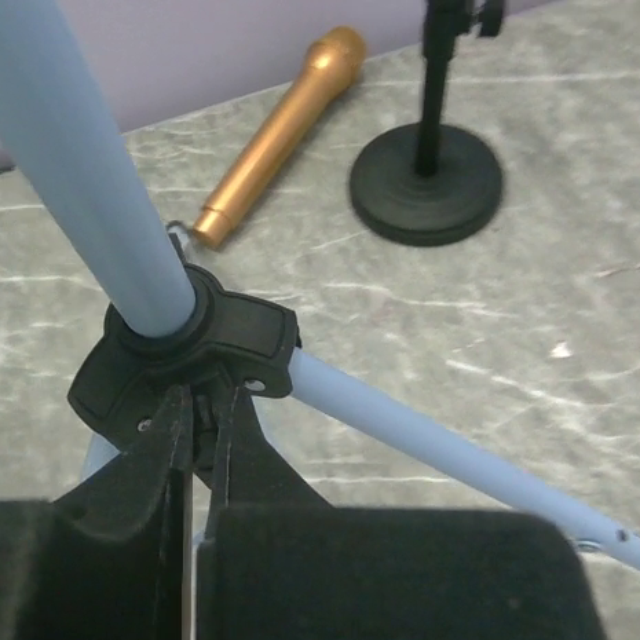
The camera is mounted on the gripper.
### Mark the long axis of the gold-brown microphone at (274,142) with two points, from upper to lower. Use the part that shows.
(356,32) and (200,241)

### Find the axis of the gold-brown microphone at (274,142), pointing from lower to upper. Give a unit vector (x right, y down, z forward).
x=0.51, y=-0.79, z=0.34

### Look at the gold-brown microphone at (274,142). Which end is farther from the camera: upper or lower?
The upper end.

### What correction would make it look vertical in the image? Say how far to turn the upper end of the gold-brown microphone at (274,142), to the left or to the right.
Turn it 37 deg to the left.

